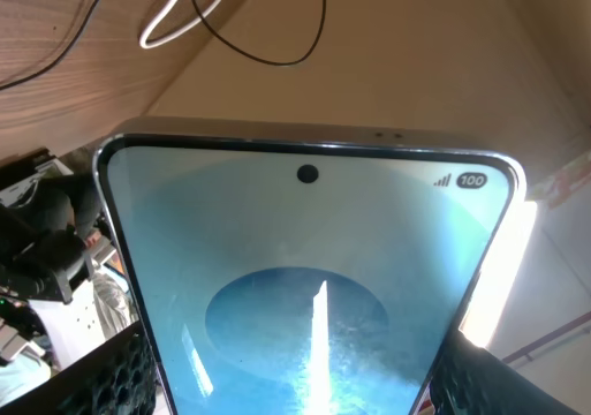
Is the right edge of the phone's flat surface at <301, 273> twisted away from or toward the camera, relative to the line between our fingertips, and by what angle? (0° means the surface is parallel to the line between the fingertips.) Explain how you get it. Normal (right, down, forward): (-0.03, 0.52, -0.85)
Line between the fingertips: (1.00, 0.01, 0.00)
Result: toward the camera by 1 deg
